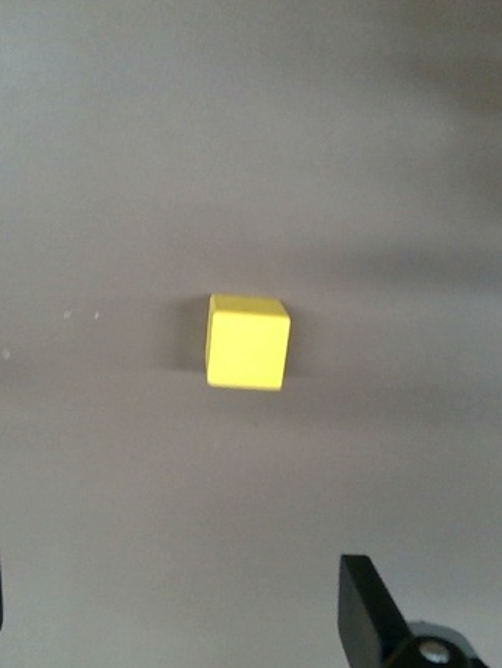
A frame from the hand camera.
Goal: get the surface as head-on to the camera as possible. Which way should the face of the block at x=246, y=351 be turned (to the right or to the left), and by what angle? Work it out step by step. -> Normal (right, down, forward): x=0.13, y=0.24, z=-0.96
Result: turn it 7° to the left
